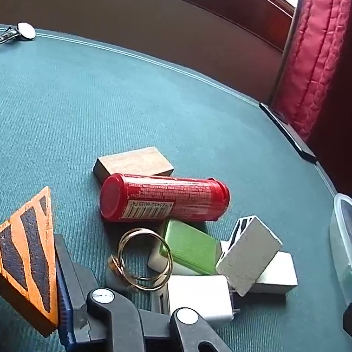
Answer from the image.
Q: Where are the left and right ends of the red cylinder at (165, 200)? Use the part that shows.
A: (99, 197) and (230, 201)
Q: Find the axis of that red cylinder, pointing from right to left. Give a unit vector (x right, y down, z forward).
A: [-0.81, -0.06, -0.59]
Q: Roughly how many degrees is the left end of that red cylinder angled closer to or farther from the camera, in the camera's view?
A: Closer by 36 degrees
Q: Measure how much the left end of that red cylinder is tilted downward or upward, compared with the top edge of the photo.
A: Up by 2 degrees
